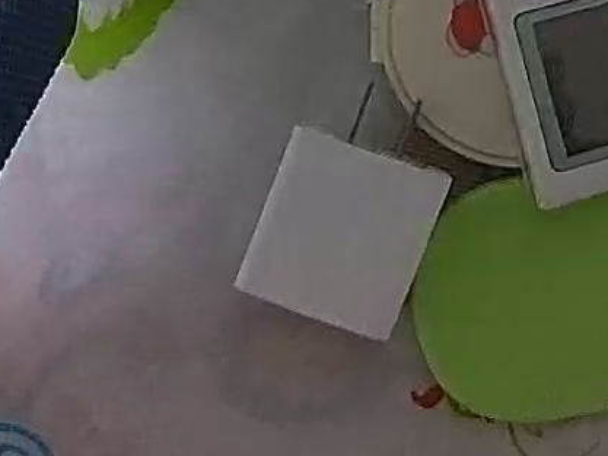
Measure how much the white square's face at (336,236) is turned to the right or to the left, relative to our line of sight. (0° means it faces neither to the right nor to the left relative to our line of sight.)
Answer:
0°
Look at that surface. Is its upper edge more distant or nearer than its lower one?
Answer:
nearer
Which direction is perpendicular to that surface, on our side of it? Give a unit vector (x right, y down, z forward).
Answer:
x=-0.03, y=0.17, z=-0.99
